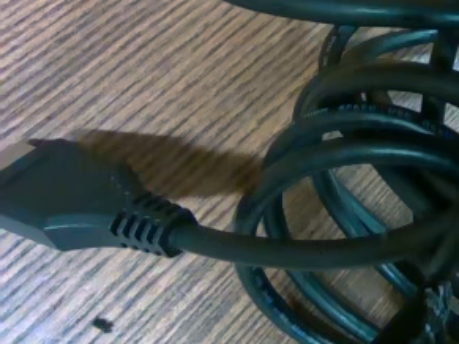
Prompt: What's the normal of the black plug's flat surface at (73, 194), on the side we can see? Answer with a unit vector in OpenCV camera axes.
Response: [-0.36, -0.43, -0.83]

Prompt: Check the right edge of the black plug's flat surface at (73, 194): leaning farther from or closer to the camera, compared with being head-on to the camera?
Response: Closer.

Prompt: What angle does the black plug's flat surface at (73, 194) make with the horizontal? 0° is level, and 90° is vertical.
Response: 32 degrees.

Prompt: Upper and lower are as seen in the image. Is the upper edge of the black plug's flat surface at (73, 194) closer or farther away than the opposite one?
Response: Farther away.

